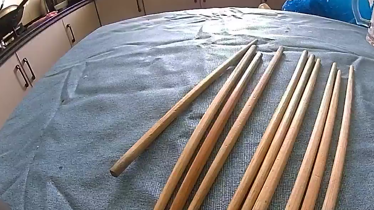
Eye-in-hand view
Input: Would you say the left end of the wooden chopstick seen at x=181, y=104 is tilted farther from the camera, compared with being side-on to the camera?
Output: No
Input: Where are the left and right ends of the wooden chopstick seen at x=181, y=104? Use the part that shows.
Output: x=113, y=176 and x=257, y=41
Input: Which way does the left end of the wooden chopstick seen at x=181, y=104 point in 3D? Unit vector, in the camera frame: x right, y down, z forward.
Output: [-0.57, 0.55, -0.60]
